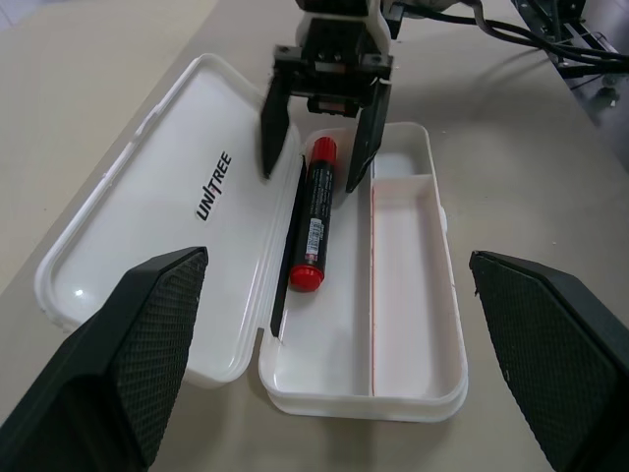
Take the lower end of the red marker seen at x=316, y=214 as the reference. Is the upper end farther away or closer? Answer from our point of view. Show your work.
Ends: upper x=326, y=137; lower x=305, y=290
Axis, lower to upper (right, down, forward): [0.10, -0.77, 0.63]
Result: Farther away

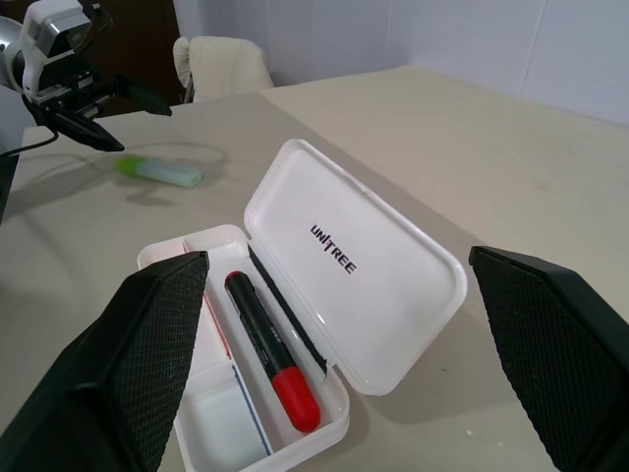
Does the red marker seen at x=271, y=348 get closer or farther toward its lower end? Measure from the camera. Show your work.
Ends: lower x=314, y=430; upper x=231, y=273
Axis, upper to lower (right, down, forward): [0.47, 0.54, -0.70]
Result: Closer

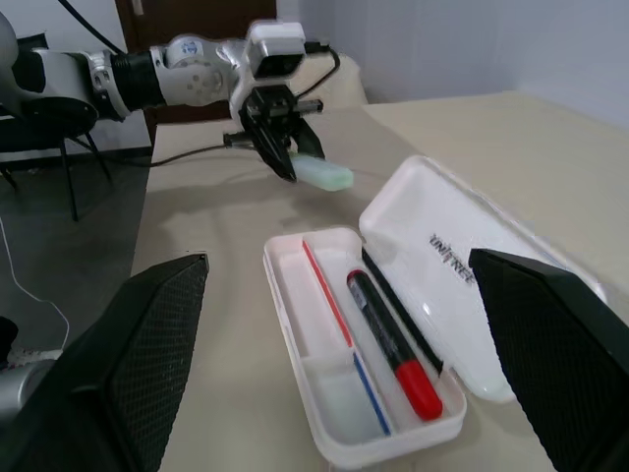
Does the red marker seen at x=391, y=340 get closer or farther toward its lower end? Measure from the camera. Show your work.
Ends: lower x=435, y=418; upper x=352, y=271
Axis, upper to lower (right, down, forward): [0.28, 0.56, -0.78]
Result: Closer

